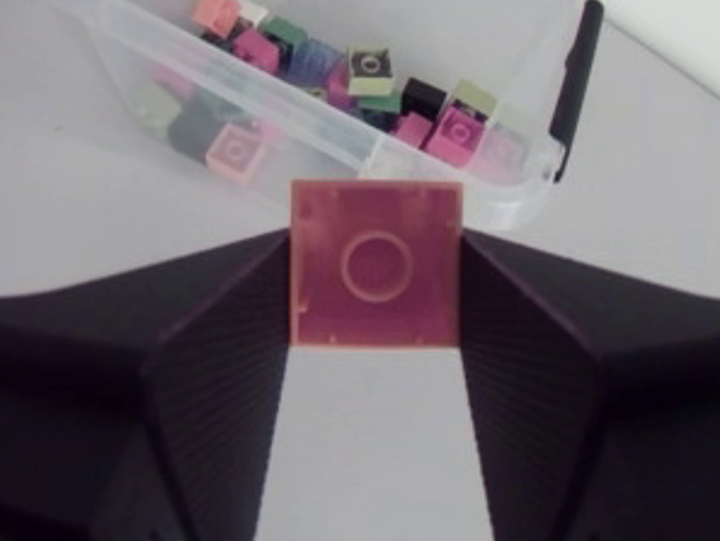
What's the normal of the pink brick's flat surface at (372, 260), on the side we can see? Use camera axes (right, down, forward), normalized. (-0.02, 0.16, -0.99)
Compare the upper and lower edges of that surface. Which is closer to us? Upper
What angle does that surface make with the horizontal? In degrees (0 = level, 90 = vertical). 29 degrees
